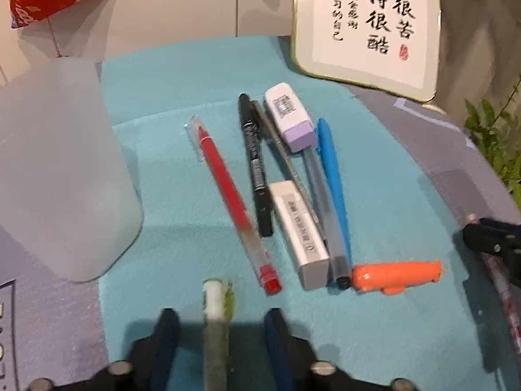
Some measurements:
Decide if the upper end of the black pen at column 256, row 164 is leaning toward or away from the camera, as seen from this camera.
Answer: Away.
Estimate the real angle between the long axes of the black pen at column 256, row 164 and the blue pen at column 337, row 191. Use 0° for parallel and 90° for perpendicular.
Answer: 8 deg.
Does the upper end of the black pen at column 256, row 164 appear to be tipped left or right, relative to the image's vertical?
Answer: Left.
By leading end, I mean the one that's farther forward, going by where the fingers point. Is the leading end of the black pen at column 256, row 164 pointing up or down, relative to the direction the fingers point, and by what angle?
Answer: 49 deg up.
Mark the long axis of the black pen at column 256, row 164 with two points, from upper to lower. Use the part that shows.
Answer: column 243, row 93 and column 266, row 236
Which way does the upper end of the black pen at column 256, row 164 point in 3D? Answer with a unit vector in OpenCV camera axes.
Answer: x=-0.11, y=-0.80, z=0.59
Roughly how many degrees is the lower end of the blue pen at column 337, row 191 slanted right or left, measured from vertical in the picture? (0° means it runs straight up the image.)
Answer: 13 deg right.
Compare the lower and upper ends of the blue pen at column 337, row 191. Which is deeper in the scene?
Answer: Upper.
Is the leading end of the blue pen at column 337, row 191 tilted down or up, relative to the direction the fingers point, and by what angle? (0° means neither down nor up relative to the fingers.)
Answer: 46 deg up.
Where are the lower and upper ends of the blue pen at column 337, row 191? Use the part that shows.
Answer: column 350, row 265 and column 318, row 119
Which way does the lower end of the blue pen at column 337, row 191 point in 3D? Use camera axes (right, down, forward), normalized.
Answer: x=0.00, y=0.76, z=-0.65
